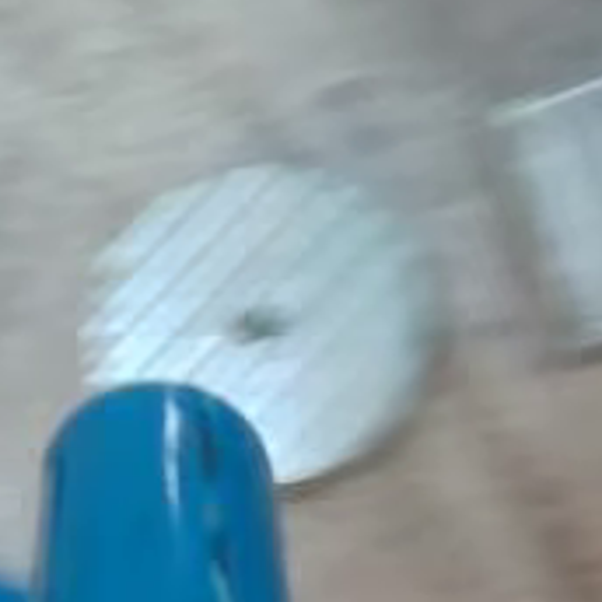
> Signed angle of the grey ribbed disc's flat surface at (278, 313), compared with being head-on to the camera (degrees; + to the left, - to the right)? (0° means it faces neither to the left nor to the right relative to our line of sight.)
1
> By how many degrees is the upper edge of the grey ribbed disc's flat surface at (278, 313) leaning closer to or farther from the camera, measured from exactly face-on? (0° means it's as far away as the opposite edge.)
10 degrees farther.
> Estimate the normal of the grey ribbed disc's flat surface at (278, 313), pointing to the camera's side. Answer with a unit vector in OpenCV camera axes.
x=-0.01, y=-0.18, z=-0.98
